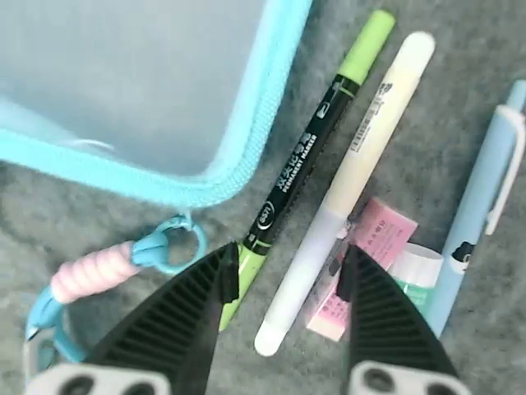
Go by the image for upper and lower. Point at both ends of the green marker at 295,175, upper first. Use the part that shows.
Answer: 382,9 and 215,327
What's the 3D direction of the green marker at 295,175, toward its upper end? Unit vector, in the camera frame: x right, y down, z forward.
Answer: x=0.46, y=-0.88, z=-0.13
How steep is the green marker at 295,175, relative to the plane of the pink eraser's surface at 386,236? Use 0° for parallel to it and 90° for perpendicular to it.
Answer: 4 degrees
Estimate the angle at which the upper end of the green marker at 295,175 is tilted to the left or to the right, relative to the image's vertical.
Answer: To the right by 28 degrees
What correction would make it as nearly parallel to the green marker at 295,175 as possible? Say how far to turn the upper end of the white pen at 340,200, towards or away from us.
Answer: Turn it away from us by 3 degrees
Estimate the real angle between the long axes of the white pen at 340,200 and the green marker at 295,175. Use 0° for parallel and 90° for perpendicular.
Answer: 4 degrees
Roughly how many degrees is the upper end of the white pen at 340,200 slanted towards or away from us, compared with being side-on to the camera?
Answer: Towards us by 7 degrees
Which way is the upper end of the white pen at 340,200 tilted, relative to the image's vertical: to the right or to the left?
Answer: To the right
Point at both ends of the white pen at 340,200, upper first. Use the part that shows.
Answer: 426,33 and 261,354
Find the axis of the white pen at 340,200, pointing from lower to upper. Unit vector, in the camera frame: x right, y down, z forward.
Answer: x=0.42, y=-0.89, z=-0.19
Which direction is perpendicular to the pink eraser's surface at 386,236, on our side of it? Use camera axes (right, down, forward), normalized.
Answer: x=-0.06, y=0.19, z=-0.98
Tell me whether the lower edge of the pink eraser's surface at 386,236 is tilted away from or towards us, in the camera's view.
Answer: Away from us
